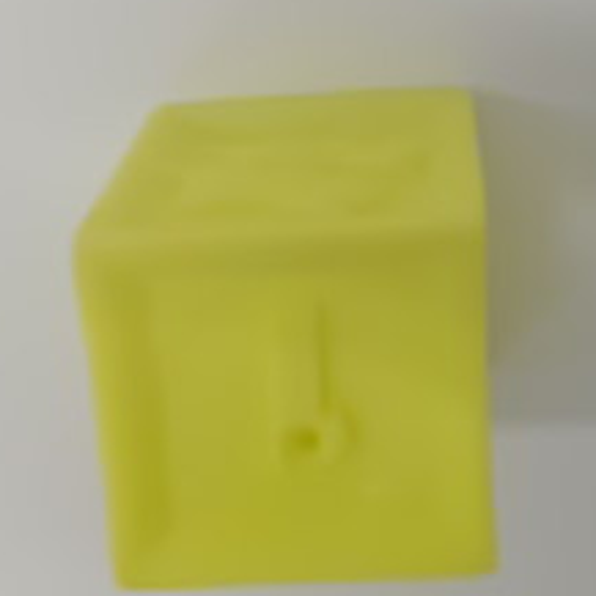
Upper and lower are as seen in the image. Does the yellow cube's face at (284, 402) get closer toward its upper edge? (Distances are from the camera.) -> yes
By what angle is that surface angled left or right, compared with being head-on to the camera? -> left by 7 deg
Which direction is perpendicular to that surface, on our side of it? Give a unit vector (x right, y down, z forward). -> x=-0.10, y=0.46, z=-0.88
